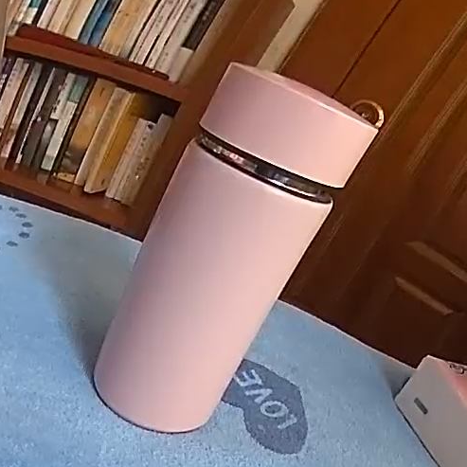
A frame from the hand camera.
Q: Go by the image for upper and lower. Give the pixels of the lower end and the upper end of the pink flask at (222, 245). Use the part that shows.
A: (138, 426) and (321, 75)
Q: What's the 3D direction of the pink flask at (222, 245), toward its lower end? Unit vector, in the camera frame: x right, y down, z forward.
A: (-0.42, 0.86, 0.29)
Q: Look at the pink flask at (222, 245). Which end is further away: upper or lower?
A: The lower end.
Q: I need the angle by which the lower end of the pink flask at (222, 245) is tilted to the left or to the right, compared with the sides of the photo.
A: To the left by 28 degrees.
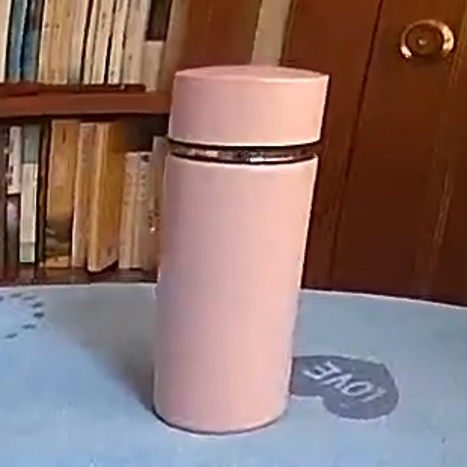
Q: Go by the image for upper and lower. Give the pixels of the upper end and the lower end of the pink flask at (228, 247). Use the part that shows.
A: (249, 63) and (217, 434)
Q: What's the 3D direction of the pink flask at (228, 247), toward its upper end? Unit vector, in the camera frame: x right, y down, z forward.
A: (0.05, -0.96, -0.27)
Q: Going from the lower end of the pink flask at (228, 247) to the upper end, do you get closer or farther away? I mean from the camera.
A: Closer.
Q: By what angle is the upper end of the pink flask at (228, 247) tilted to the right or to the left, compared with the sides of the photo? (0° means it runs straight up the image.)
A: To the right by 5 degrees.
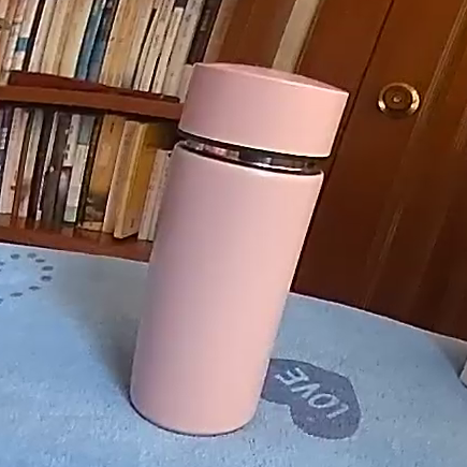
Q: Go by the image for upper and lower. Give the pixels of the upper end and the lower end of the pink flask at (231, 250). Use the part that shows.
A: (278, 71) and (194, 434)
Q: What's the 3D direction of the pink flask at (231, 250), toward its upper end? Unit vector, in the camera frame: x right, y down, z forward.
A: (0.19, -0.94, -0.27)
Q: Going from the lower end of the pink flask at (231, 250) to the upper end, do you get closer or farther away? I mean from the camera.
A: Closer.
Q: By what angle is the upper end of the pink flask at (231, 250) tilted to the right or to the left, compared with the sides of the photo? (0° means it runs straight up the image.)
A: To the right by 13 degrees.
